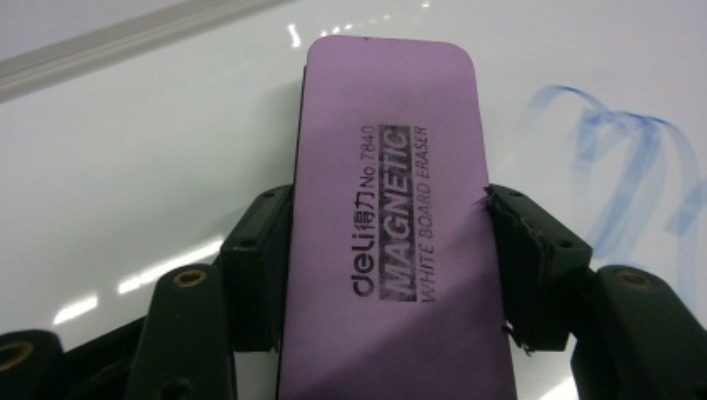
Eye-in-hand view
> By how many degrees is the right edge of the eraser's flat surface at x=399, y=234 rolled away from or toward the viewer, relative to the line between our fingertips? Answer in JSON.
{"direction": "away", "degrees": 3}
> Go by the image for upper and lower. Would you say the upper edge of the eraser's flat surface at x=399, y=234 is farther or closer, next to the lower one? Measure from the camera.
Farther
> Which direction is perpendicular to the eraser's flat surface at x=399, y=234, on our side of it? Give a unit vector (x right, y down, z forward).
x=0.05, y=-0.34, z=-0.94
